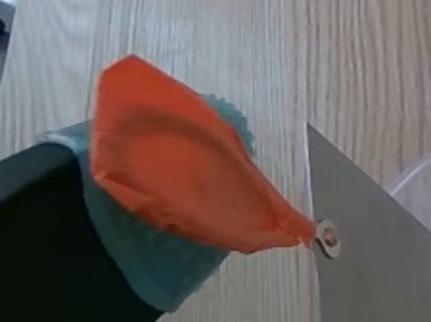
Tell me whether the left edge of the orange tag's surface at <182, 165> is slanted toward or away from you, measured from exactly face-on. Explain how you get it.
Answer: Normal (right, down, forward): [0.53, -0.21, -0.82]
Result: toward me
